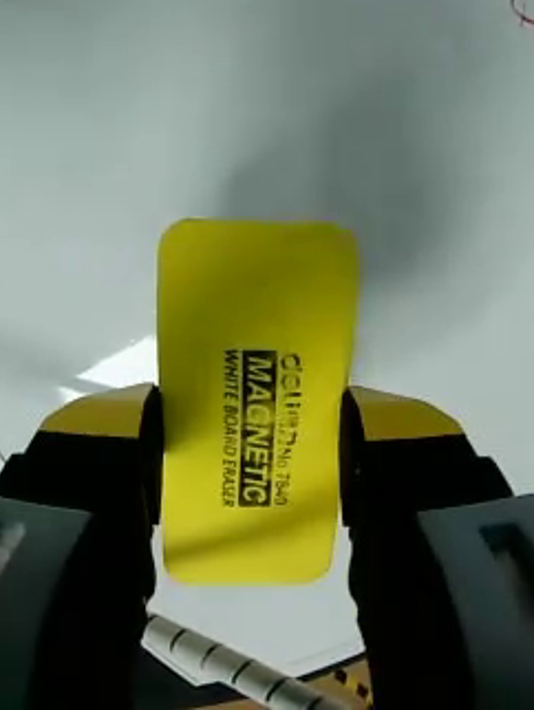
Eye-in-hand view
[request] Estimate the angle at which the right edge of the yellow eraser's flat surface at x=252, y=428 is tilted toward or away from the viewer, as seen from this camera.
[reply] away by 3°
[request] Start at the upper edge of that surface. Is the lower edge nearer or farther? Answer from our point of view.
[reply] farther
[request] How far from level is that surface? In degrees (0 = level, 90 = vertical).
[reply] 1°
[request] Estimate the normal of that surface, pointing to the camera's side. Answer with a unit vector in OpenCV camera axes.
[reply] [0.08, 0.24, -0.97]
